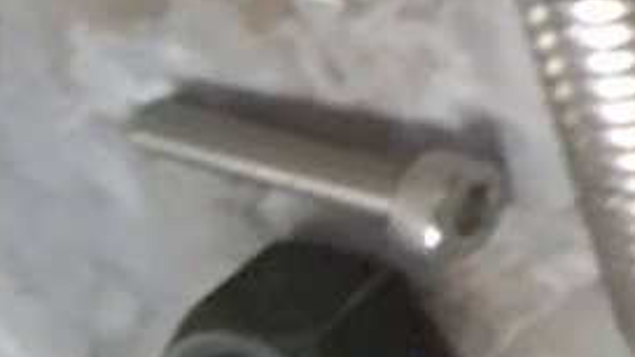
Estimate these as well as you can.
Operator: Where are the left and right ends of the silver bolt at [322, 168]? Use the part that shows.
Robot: [129, 113] and [499, 219]
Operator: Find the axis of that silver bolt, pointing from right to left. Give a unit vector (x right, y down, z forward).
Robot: [-0.70, -0.26, 0.67]
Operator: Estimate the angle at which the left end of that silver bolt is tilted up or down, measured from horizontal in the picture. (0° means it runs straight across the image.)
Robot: 16 deg up
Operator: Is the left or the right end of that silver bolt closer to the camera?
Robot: right
